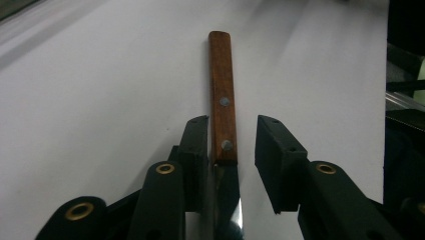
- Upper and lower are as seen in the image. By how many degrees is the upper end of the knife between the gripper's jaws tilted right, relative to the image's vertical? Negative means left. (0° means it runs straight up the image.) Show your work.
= Ends: upper (219, 31); lower (228, 239)
Result: -2
